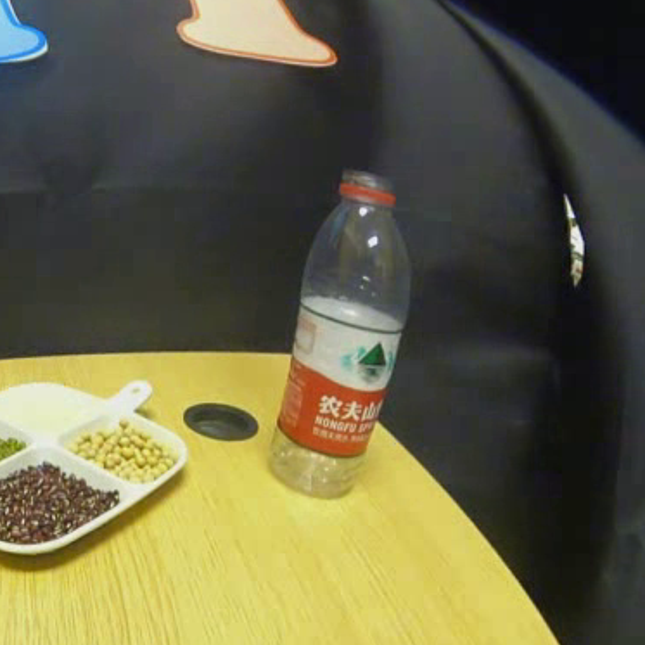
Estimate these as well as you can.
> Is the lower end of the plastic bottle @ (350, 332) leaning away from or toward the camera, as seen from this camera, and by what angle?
8° away.
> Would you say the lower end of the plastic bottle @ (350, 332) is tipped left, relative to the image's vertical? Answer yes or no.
Yes.
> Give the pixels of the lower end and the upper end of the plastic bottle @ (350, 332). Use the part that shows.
(306, 492) and (366, 173)
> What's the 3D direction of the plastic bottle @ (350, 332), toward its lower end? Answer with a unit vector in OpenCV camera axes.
[-0.21, 0.97, 0.12]
